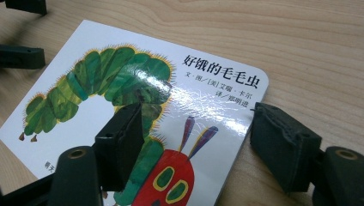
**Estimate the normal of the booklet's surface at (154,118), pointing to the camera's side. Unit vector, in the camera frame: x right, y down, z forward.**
x=-0.31, y=-0.35, z=-0.88

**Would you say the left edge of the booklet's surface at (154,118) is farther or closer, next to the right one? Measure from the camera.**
farther

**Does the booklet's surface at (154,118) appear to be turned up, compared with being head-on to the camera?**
yes

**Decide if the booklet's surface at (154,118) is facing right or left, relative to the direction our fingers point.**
left

